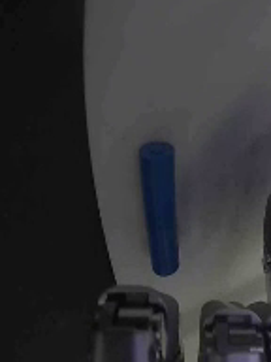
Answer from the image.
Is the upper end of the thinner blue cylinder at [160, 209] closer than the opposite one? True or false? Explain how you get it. Ends: upper [156, 141]; lower [168, 275]
Axis, lower to upper (right, down, forward): [-0.13, -0.90, -0.41]
Result: true
